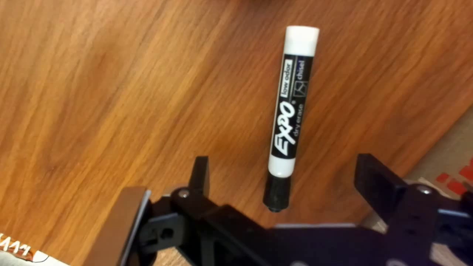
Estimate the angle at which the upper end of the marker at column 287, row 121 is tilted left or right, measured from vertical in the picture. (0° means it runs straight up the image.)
right by 8°
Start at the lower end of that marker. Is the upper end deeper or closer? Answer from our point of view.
closer
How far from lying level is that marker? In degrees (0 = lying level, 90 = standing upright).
1°
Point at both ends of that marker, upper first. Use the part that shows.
column 300, row 26 and column 275, row 212
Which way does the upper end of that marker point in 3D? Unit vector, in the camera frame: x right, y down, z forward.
[0.07, -0.95, -0.30]
